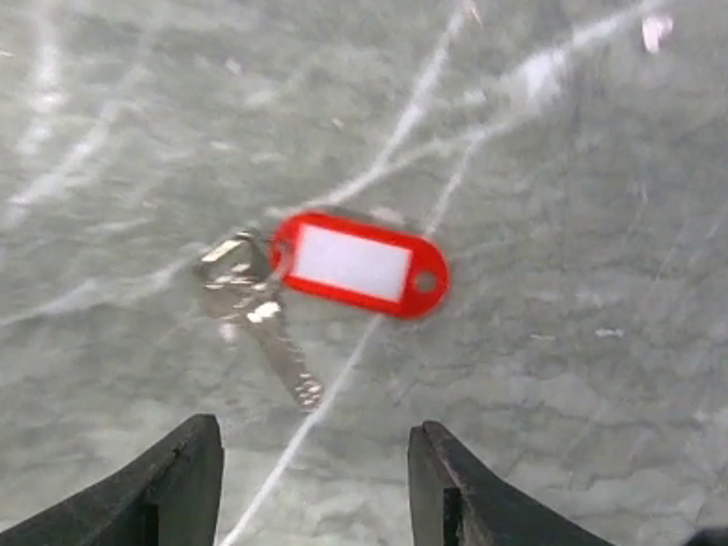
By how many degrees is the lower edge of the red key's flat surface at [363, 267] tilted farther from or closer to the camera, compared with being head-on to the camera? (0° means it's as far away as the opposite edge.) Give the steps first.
Normal (right, down, forward): x=-0.05, y=-0.01, z=-1.00
Result: 1 degree closer to the camera.
